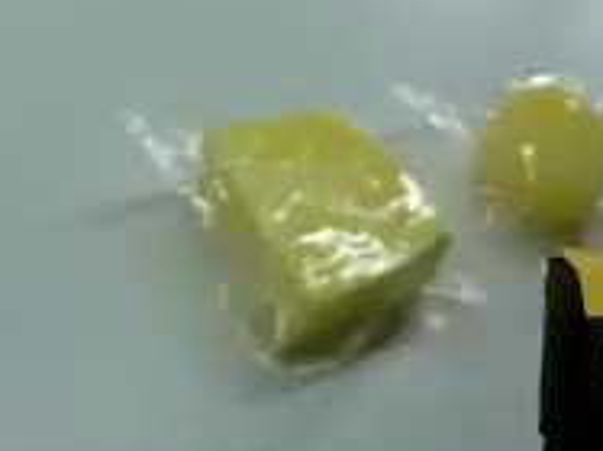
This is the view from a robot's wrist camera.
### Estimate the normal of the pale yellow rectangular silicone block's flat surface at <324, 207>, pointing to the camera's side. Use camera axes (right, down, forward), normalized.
(0.26, -0.60, -0.76)

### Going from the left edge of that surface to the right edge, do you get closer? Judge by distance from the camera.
No.

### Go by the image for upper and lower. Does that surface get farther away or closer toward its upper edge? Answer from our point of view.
Farther away.

